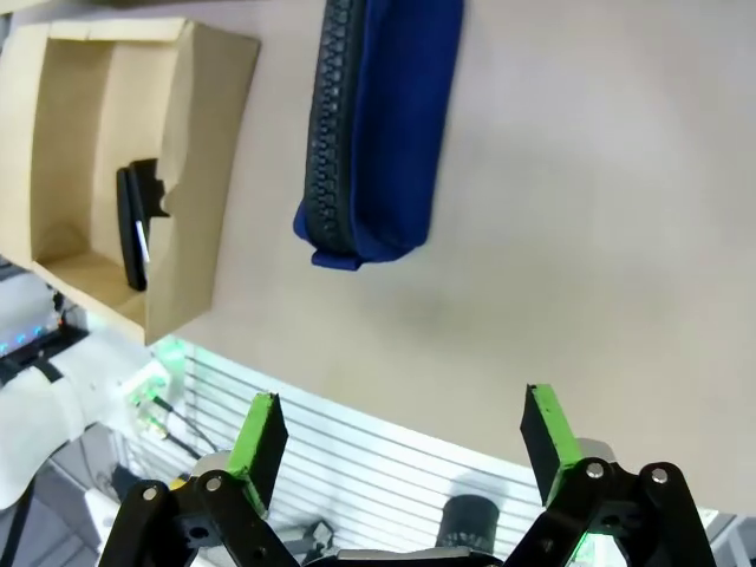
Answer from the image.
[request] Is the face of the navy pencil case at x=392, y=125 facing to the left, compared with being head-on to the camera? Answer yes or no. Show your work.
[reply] Normal (right, down, forward): (0.68, 0.40, -0.62)
Result: no
